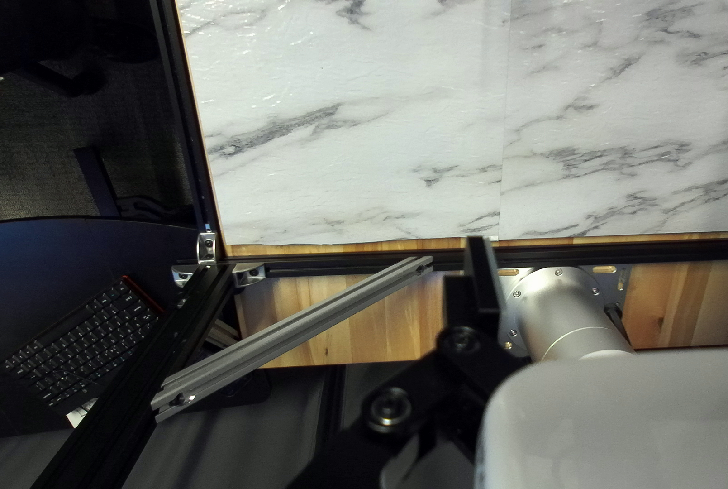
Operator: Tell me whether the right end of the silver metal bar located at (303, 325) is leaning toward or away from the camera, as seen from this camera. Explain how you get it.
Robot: Ends: right (431, 257); left (150, 407)
Axis, left to right (right, down, forward): [0.76, -0.34, 0.55]
Result: away from the camera
